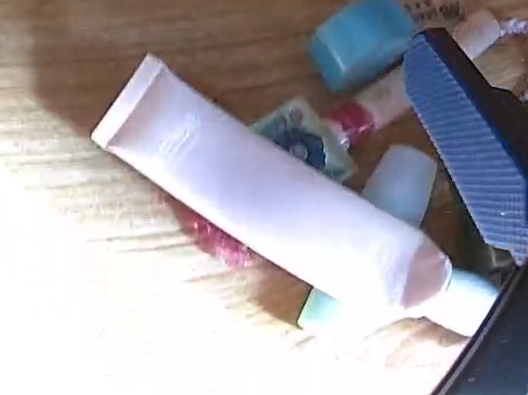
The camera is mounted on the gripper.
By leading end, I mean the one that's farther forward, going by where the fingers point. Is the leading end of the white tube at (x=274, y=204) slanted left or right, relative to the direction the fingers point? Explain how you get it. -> Ends: left (x=117, y=91); right (x=439, y=297)
Axis, right to left (right, down, forward): x=-0.80, y=-0.57, z=-0.17
Fingers: x=-0.13, y=-0.76, z=0.64
Result: Left.
